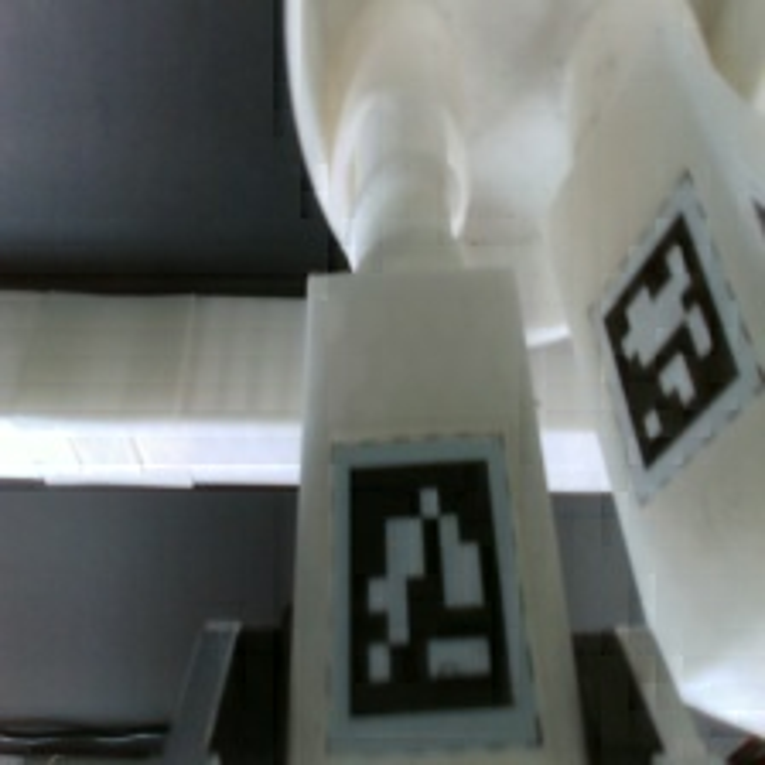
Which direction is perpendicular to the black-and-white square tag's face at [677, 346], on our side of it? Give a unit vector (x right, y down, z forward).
(-0.84, -0.11, -0.53)

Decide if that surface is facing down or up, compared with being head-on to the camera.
up

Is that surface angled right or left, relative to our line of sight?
left

